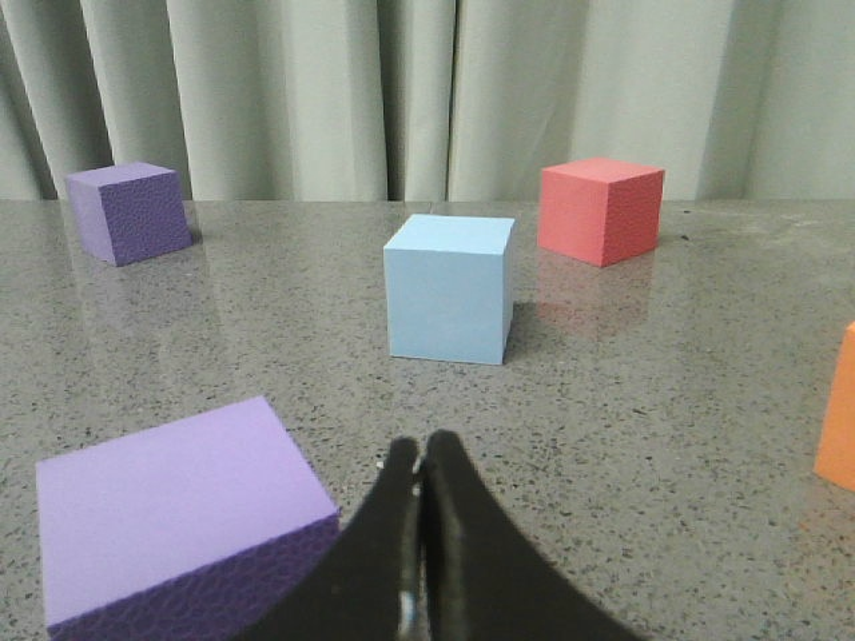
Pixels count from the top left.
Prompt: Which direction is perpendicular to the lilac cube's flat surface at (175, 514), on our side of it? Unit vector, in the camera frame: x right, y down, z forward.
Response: (-0.02, -0.90, -0.43)

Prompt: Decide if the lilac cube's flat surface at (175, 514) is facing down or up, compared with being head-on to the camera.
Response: Up.

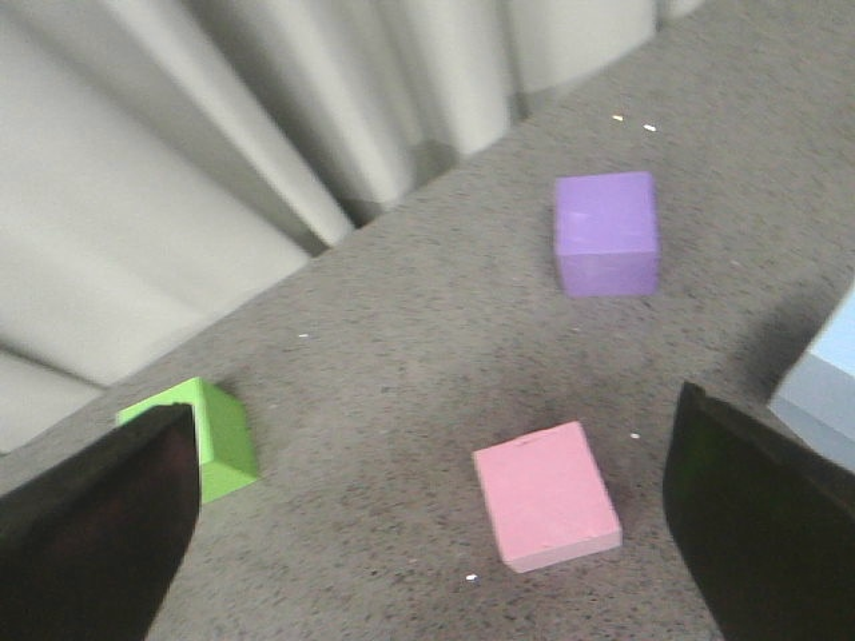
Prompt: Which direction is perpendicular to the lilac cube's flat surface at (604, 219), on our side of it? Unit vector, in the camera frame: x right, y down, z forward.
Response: (-0.24, -0.41, -0.88)

